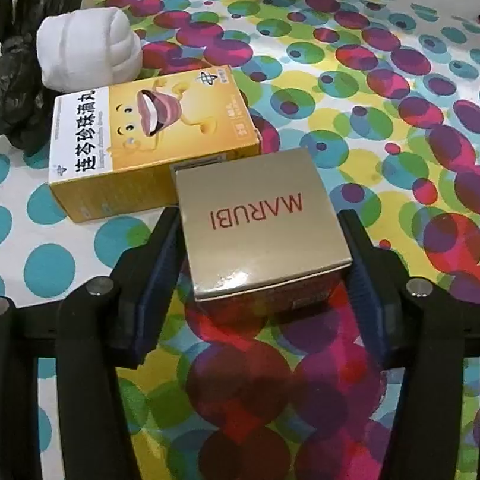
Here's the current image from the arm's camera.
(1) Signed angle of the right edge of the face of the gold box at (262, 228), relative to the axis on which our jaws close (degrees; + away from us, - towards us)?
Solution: -3
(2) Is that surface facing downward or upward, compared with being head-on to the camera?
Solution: Up
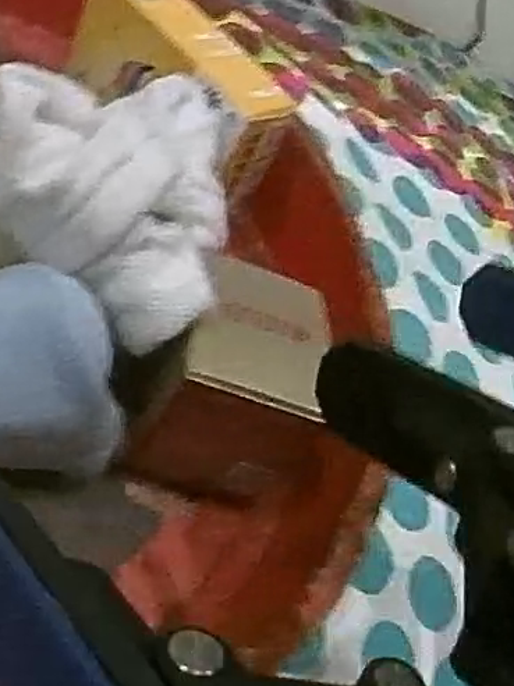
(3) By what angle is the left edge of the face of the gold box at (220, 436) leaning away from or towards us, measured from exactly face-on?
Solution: 2 degrees towards
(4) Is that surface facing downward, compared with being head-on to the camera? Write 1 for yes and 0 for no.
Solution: 1
